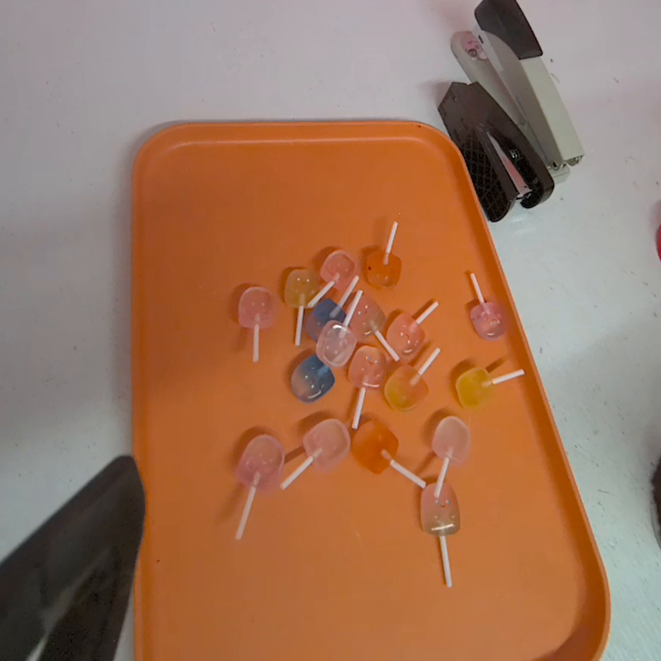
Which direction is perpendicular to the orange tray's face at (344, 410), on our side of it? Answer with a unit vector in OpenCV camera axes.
[0.21, -0.30, -0.93]

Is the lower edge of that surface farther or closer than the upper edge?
closer

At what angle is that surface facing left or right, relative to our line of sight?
14° right

